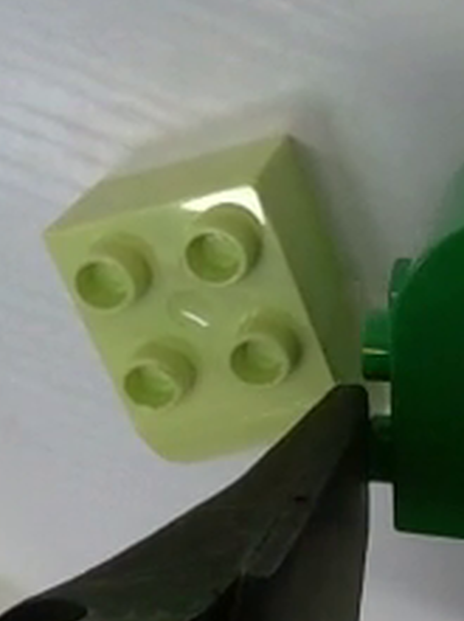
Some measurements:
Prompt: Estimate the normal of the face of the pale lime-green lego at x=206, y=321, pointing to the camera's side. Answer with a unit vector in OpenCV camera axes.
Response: (-0.24, 0.45, -0.86)

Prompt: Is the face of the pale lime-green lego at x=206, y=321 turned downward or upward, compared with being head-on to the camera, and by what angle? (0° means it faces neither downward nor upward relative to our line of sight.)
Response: 29 deg down

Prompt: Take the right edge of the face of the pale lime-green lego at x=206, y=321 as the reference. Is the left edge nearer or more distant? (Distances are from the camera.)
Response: More distant

